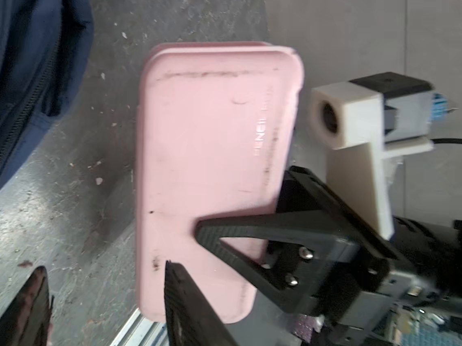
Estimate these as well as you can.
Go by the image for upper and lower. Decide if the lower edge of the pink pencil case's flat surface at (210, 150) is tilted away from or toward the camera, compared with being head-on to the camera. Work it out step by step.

Normal (right, down, forward): [0.28, 0.45, -0.85]
Result: Away.

